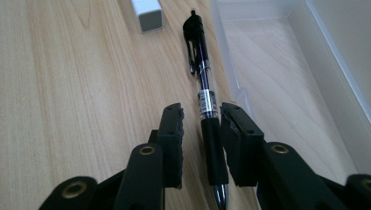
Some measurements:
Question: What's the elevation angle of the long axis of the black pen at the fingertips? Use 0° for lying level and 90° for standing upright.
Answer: 1°

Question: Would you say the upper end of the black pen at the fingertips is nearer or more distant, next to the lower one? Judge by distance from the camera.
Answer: More distant

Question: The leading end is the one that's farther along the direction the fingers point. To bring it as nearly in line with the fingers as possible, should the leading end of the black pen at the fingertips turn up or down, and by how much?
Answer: Turn it 51° down

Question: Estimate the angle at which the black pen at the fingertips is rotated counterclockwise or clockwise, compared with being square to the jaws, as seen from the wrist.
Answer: 9° counterclockwise

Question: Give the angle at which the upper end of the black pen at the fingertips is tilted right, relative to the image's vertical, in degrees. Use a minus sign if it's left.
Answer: -9

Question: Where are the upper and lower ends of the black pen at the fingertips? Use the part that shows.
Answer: 191,11 and 224,208

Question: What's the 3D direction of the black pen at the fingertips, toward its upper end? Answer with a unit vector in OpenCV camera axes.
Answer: [-0.11, -0.93, 0.36]

